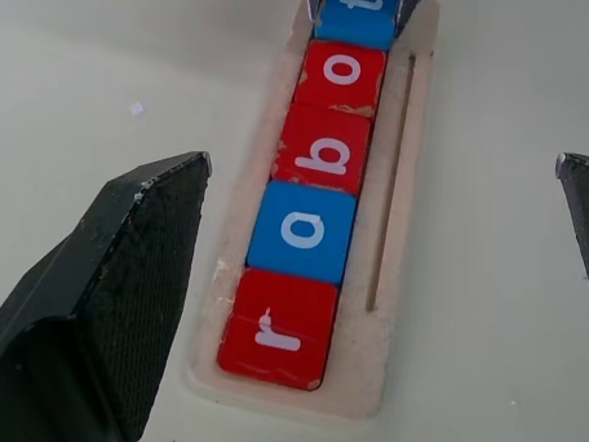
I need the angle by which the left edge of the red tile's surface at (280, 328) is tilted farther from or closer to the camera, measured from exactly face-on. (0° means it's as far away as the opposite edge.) farther by 3°
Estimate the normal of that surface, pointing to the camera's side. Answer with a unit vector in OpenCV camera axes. x=-0.03, y=-0.33, z=-0.94
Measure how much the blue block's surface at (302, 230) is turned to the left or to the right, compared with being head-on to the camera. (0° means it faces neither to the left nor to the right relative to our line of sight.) 0°
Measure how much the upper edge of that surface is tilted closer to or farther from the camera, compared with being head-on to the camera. farther by 19°
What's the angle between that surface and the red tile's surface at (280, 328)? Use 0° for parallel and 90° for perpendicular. 1°
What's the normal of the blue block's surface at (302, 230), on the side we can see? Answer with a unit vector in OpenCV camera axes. x=-0.02, y=-0.33, z=-0.94
